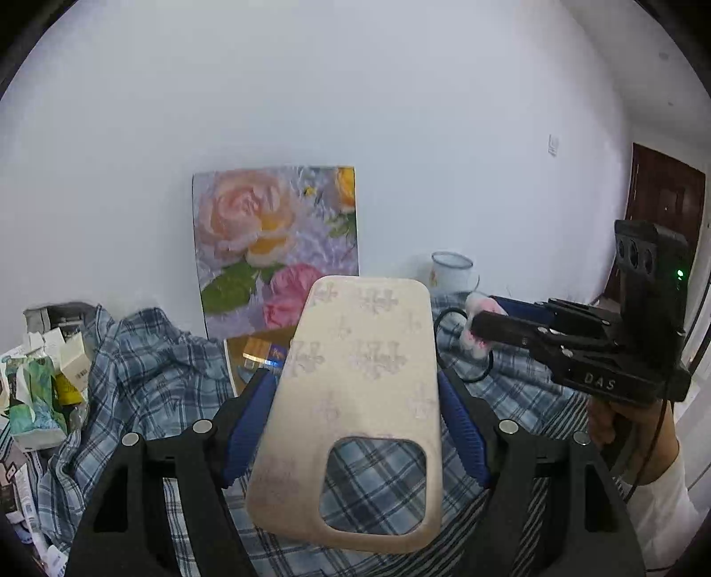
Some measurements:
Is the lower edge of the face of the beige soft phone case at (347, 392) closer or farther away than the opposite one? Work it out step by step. Normal (right, down, forward): x=-0.01, y=-0.75, z=-0.66
Result: closer
